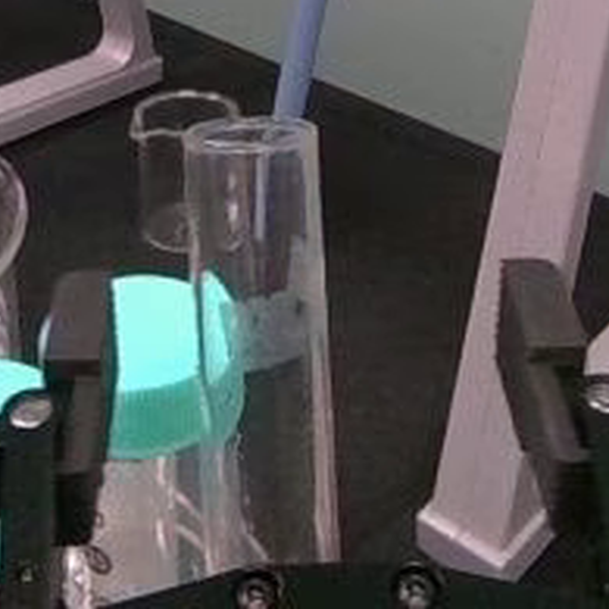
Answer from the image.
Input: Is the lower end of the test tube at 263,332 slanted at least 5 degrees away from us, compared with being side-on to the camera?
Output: yes
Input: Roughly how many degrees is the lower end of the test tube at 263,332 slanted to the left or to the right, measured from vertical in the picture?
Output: right by 4 degrees
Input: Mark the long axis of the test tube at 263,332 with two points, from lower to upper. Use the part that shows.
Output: 279,568 and 249,121
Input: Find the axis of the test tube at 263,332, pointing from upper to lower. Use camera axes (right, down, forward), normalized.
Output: [0.06, 0.95, 0.32]
